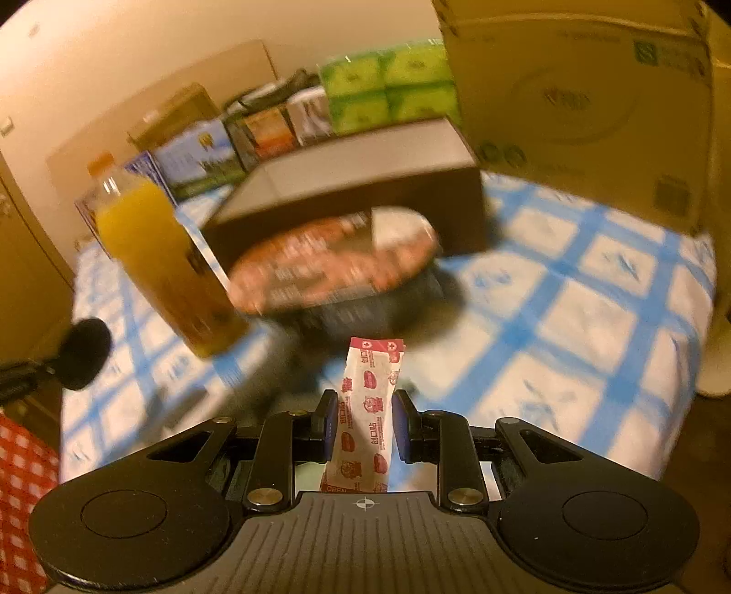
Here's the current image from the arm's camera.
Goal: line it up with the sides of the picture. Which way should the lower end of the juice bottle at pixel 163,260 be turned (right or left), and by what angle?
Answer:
Turn it left by 33 deg.
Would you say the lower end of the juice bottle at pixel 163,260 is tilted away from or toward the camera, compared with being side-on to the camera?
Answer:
Away.
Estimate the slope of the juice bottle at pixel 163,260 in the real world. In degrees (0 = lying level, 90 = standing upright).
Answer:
84 deg.
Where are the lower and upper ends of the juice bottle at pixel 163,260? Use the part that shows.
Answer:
227,348 and 109,168
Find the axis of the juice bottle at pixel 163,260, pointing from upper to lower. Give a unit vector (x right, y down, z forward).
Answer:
[0.31, 0.75, 0.58]
